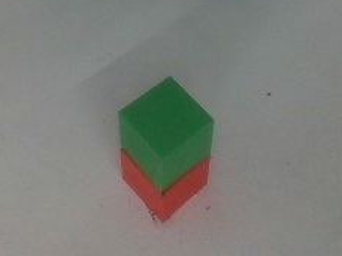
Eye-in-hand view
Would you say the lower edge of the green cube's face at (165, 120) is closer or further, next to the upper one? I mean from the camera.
closer
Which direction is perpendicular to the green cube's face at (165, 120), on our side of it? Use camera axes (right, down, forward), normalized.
(0.05, -0.46, -0.89)
